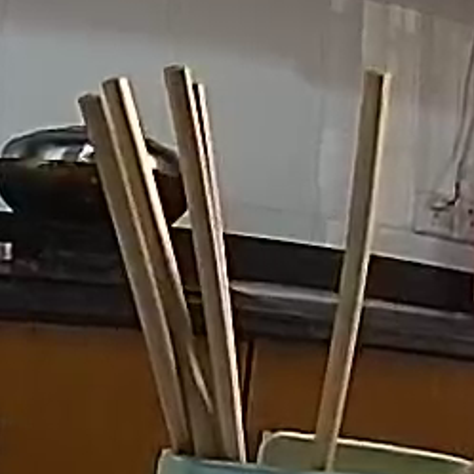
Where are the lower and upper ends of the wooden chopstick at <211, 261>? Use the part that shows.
<232, 460> and <183, 64>
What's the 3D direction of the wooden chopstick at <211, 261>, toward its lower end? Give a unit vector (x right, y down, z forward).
x=0.09, y=0.93, z=0.34
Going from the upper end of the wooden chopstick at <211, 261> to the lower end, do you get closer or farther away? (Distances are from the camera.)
Farther away
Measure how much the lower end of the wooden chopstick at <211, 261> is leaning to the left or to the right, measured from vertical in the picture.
7 deg right
